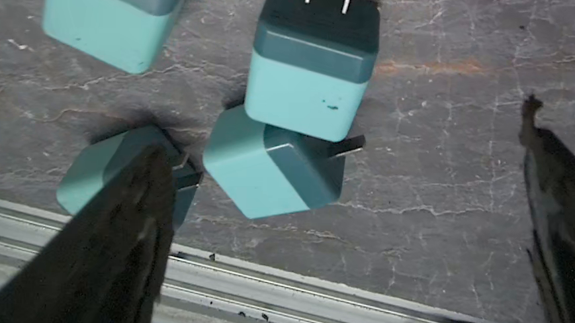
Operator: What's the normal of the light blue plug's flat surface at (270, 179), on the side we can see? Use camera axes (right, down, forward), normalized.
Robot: [-0.20, 0.79, -0.58]
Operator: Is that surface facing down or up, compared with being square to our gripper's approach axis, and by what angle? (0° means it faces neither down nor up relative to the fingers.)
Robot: Down by 1 deg
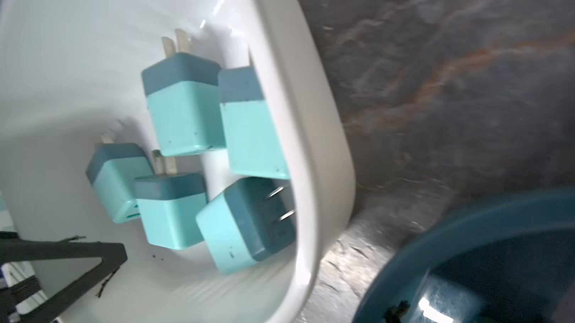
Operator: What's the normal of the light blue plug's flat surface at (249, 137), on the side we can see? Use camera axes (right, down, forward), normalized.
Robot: [-0.57, 0.12, -0.81]
